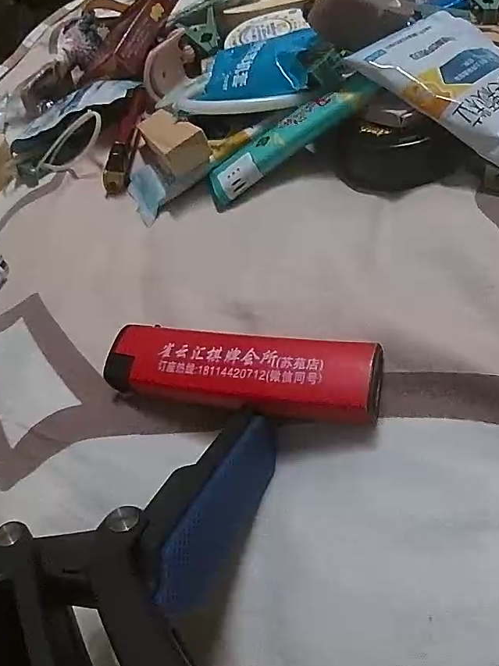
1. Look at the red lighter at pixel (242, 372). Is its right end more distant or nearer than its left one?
nearer
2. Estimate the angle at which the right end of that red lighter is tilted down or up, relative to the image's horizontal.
7 deg down
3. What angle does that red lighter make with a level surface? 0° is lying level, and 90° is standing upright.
2 deg
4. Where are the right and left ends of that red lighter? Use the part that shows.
(381, 386) and (105, 351)
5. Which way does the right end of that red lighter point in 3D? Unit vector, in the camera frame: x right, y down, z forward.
x=0.88, y=0.07, z=-0.47
